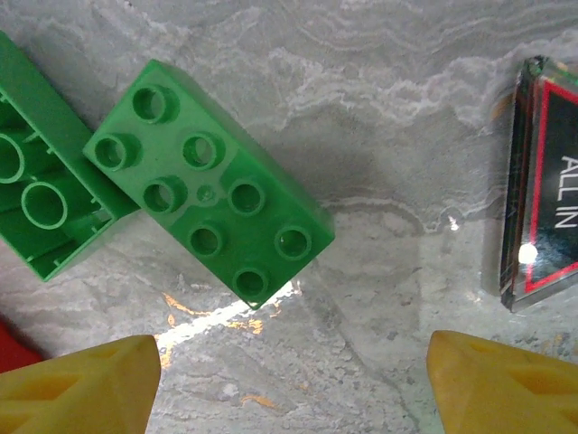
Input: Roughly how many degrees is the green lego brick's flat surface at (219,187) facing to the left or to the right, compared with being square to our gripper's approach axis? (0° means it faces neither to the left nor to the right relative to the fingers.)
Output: left by 7°
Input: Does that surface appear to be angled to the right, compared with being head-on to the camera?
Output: no
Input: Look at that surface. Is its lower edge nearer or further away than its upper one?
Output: further away
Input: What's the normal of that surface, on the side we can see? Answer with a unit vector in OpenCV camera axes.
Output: x=-0.12, y=0.25, z=-0.96
